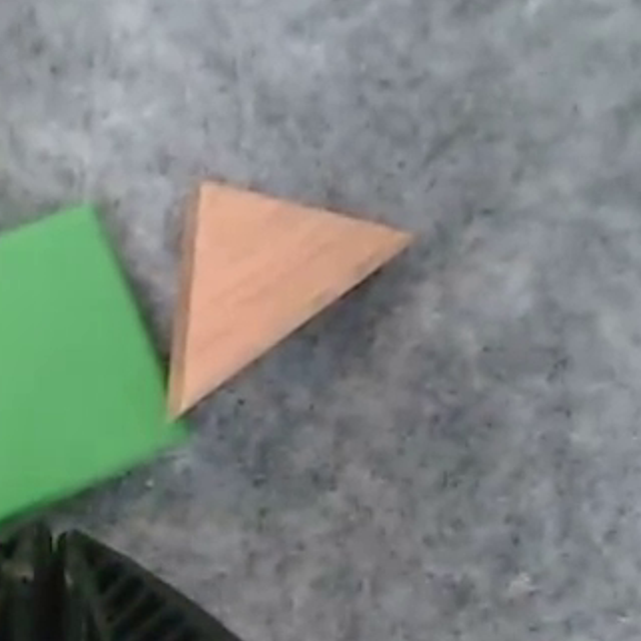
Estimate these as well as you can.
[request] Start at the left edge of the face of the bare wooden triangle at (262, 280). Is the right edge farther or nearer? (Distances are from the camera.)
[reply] farther
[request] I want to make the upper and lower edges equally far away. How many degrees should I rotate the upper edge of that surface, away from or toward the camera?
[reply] turn it 9° toward the camera
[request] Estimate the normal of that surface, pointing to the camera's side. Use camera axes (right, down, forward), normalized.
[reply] x=0.41, y=-0.10, z=-0.91
